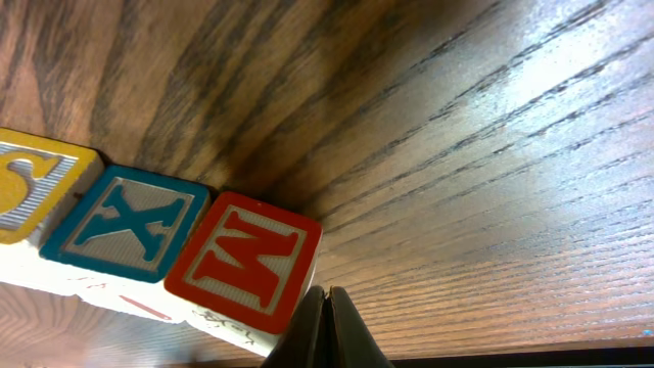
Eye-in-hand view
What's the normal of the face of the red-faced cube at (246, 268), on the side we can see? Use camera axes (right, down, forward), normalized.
(0.16, -0.57, -0.81)
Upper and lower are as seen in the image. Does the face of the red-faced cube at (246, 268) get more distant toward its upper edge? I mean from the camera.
Yes
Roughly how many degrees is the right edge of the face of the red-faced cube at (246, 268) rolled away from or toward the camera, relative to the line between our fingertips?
9° away
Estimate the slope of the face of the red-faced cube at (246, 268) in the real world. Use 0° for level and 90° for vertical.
86°
